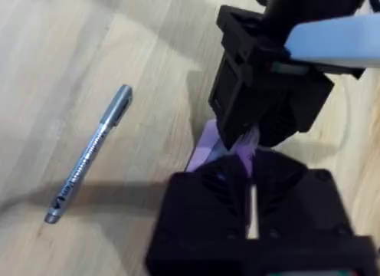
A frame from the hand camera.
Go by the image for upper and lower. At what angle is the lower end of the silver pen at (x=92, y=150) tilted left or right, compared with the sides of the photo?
Left by 30 degrees
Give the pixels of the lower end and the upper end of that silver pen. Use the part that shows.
(x=49, y=223) and (x=129, y=86)
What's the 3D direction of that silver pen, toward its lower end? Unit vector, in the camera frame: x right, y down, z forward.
x=-0.43, y=0.89, z=-0.17
